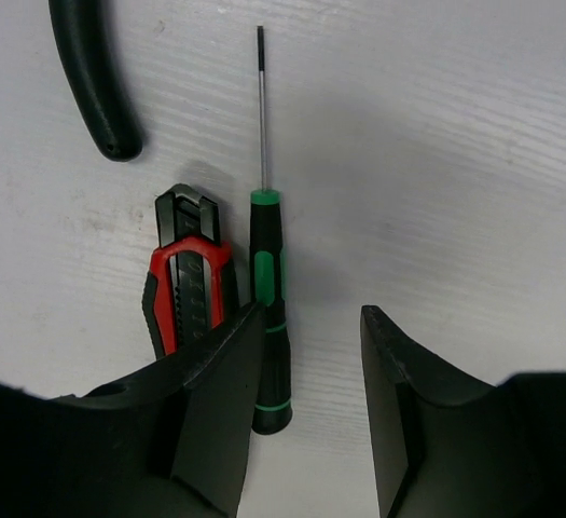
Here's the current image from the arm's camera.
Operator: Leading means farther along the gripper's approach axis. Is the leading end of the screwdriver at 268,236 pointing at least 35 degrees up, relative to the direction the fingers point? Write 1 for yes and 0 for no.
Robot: 1
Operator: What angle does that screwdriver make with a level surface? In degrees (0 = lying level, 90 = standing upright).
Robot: 8 degrees
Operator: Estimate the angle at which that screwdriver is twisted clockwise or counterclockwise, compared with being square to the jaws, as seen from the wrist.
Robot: Counterclockwise by 1 degree
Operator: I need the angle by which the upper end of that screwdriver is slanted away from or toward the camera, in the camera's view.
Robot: Toward by 15 degrees
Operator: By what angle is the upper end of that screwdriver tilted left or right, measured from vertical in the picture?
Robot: Left by 3 degrees
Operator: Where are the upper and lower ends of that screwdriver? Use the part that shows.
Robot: 257,26 and 280,433
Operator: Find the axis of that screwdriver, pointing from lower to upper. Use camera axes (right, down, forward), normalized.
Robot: [-0.05, -0.96, -0.27]
